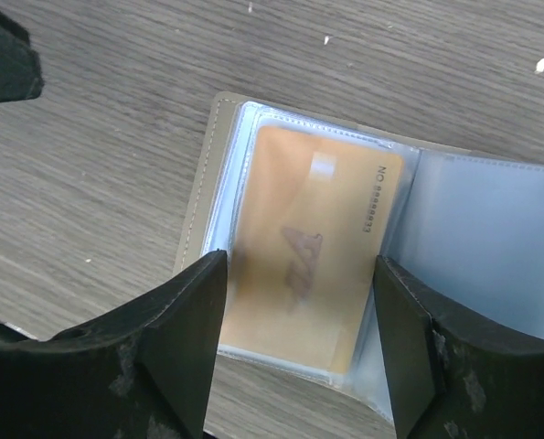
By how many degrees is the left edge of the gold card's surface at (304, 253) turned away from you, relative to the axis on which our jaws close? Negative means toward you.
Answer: 8
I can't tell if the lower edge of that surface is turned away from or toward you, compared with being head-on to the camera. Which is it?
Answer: away from me
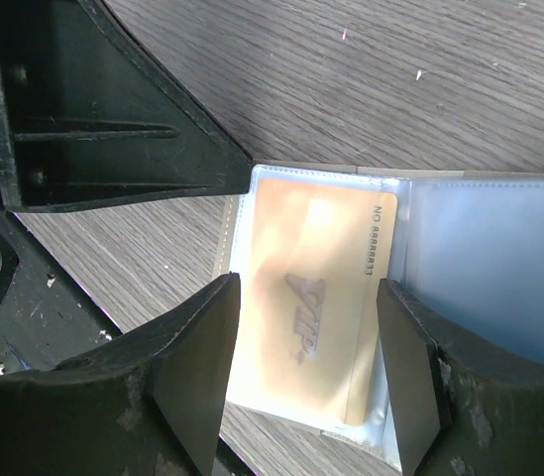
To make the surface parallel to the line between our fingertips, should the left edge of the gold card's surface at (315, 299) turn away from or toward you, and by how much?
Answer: turn it toward me by 21 degrees
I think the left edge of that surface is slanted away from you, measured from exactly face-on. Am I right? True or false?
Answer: true
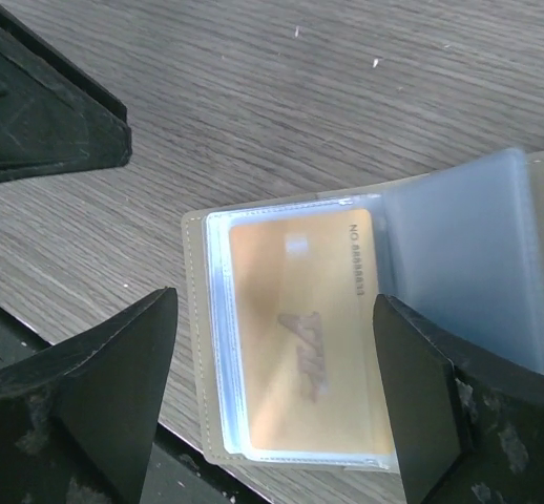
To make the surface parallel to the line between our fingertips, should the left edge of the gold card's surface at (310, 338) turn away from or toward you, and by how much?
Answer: turn it toward me by 16 degrees
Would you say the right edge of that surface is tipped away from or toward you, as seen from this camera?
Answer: toward me
